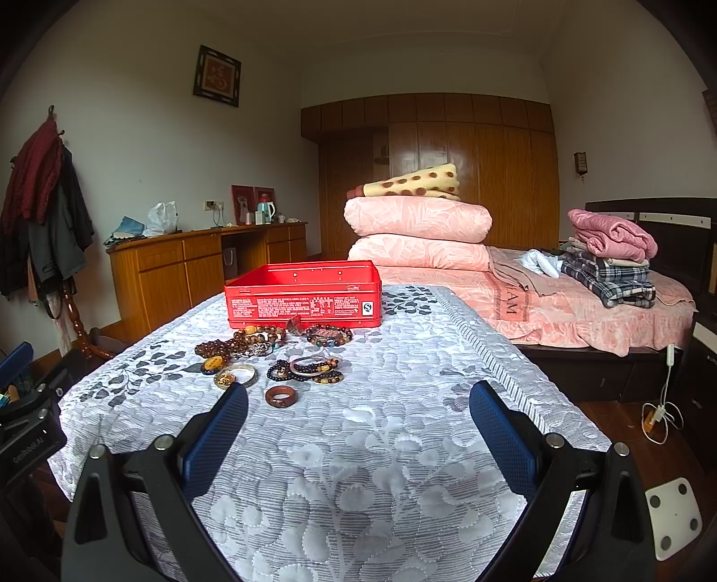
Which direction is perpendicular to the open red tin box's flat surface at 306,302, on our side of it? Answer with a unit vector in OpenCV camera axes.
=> (0.02, 0.23, -0.97)
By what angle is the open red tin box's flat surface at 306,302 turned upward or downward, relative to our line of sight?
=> Downward by 16 degrees
